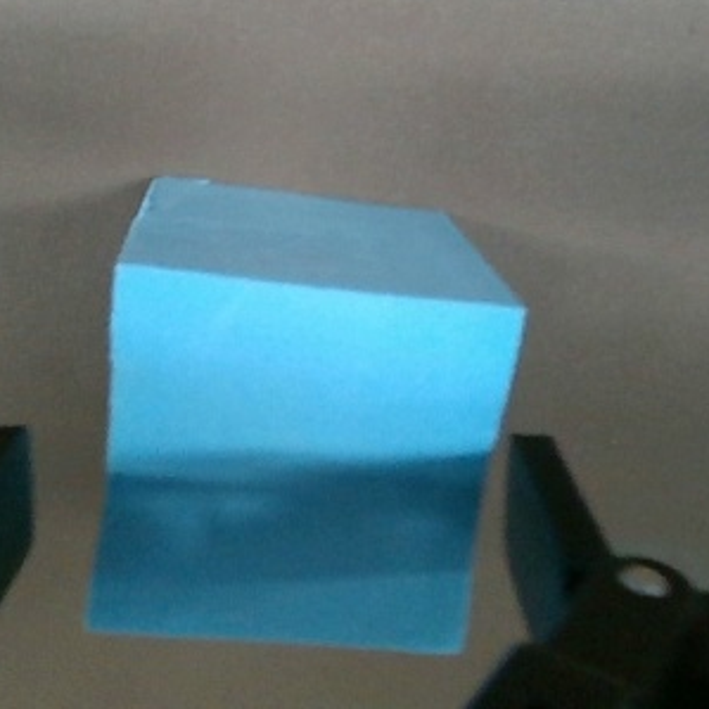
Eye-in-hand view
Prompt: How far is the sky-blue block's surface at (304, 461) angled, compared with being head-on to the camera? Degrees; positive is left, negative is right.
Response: -6

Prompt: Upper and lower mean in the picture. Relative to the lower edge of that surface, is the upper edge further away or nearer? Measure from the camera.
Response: Nearer

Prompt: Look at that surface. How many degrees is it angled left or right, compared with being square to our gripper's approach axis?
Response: Right by 6°

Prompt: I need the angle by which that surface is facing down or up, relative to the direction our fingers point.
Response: Down by 4°

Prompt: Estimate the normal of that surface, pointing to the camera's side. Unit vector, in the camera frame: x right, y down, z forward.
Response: x=0.14, y=0.37, z=-0.92

